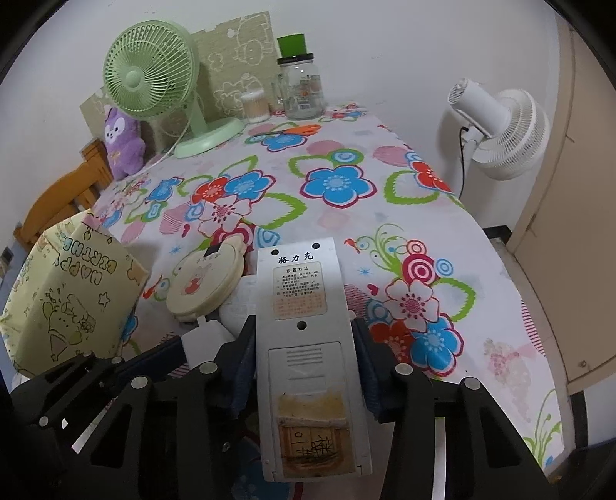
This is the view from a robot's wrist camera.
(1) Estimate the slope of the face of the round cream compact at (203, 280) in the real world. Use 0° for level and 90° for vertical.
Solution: 15 degrees
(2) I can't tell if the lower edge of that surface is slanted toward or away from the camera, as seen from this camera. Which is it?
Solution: toward the camera
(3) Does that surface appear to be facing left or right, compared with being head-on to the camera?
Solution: left
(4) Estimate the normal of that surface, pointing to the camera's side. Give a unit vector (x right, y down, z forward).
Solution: (-0.37, -0.71, -0.60)
